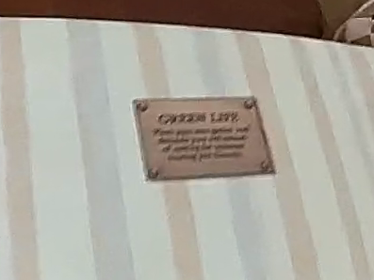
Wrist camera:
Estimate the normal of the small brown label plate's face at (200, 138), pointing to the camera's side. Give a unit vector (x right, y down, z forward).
x=0.27, y=-0.46, z=-0.84
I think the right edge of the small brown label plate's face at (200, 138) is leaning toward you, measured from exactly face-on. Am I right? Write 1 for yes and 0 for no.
0
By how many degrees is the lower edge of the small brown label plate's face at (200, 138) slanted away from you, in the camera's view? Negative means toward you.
-29
